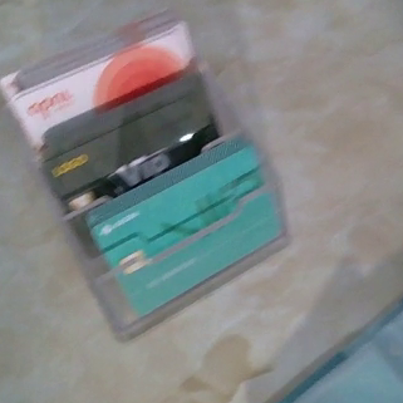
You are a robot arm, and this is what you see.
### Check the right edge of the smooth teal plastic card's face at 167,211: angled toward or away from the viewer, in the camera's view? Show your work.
Normal (right, down, forward): x=0.34, y=0.28, z=-0.90
Result: away

